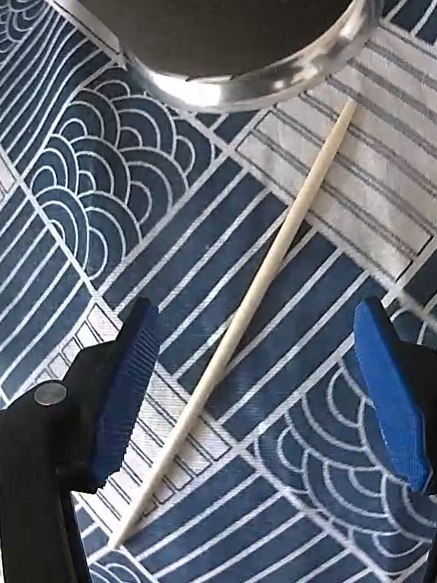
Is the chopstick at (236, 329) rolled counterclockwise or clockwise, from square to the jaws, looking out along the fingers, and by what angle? 29 degrees clockwise.
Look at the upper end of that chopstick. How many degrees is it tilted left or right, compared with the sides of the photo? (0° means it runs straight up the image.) 28 degrees right.
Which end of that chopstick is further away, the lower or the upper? Lower.
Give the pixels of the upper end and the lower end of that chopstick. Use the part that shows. (353, 100) and (111, 548)
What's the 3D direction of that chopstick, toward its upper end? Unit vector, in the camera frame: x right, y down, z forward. (0.46, -0.88, -0.14)
